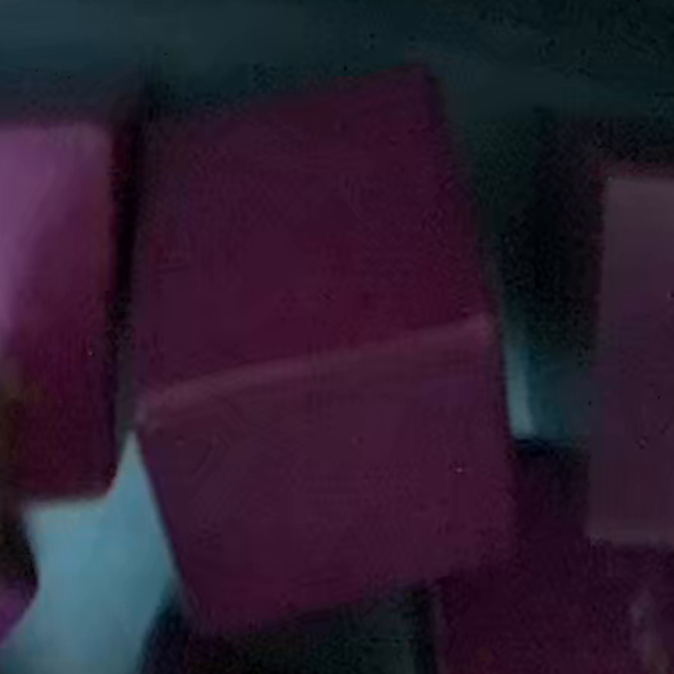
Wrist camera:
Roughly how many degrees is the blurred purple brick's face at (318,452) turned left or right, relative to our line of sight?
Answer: 6 degrees right.
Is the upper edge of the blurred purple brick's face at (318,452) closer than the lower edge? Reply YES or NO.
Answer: YES
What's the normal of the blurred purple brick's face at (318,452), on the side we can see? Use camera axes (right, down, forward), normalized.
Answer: (0.09, 0.64, -0.77)
